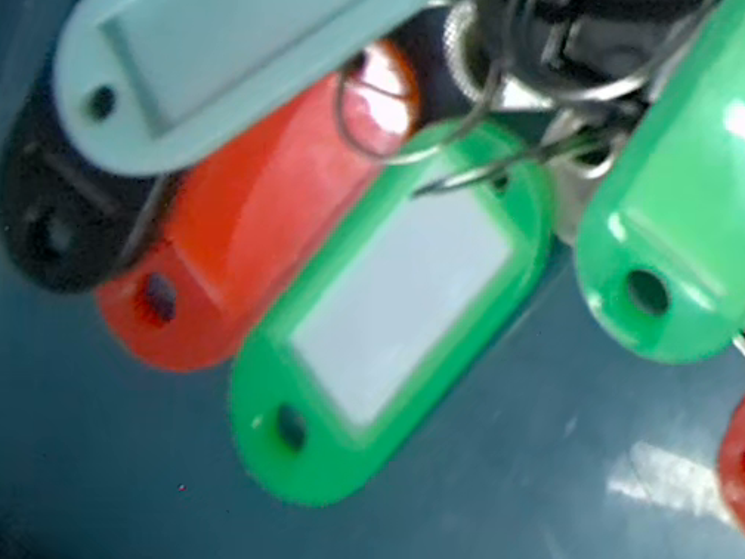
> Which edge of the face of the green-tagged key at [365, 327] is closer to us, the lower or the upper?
Upper
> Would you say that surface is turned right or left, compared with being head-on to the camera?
Left
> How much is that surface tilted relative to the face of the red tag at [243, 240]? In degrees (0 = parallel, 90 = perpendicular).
3°
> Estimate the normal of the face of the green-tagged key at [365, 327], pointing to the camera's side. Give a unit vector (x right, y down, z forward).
(-0.65, 0.35, -0.67)
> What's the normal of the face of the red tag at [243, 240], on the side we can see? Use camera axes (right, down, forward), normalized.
(-0.66, 0.39, -0.64)
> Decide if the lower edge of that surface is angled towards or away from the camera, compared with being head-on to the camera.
Away
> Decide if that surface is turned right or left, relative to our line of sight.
Left
